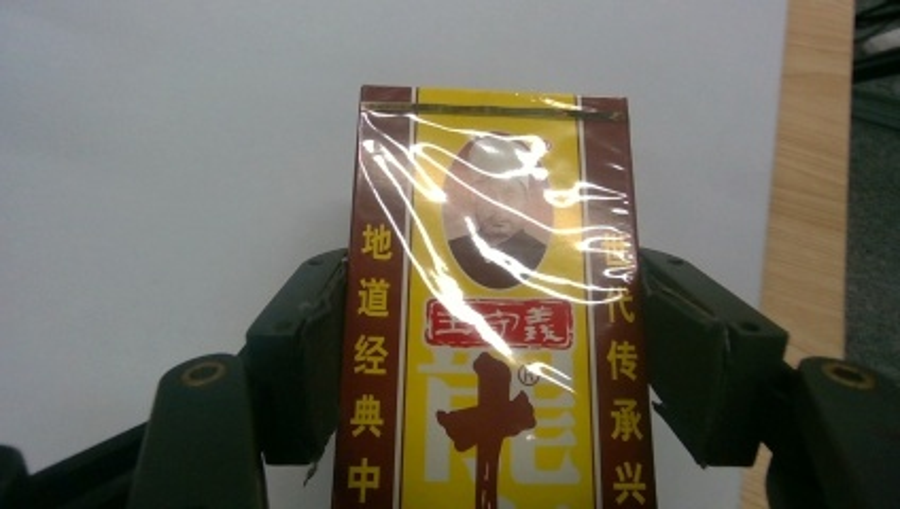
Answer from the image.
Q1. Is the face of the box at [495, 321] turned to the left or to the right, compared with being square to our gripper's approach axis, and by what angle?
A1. right by 2 deg

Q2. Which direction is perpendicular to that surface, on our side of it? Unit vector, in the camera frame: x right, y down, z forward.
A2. [0.04, -0.26, -0.97]

